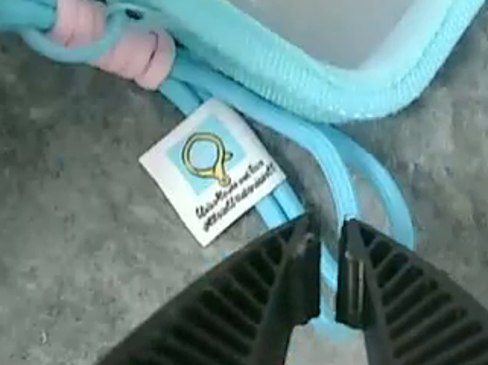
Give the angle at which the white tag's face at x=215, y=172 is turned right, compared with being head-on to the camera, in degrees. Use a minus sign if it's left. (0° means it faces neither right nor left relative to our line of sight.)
-6
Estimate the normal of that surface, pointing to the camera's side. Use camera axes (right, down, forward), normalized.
x=-0.07, y=0.04, z=-1.00
